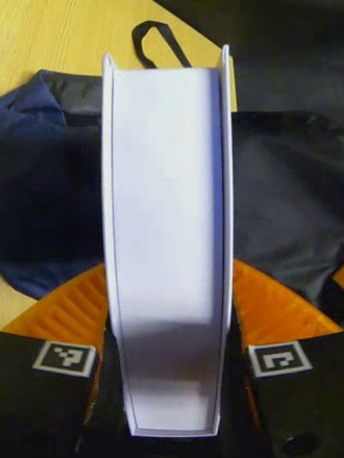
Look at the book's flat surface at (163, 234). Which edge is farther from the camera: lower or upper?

The lower edge

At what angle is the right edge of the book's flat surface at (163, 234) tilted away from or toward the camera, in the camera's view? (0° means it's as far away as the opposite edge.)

Toward the camera by 3 degrees

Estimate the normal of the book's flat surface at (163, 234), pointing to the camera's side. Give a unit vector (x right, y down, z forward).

x=-0.02, y=0.20, z=-0.98

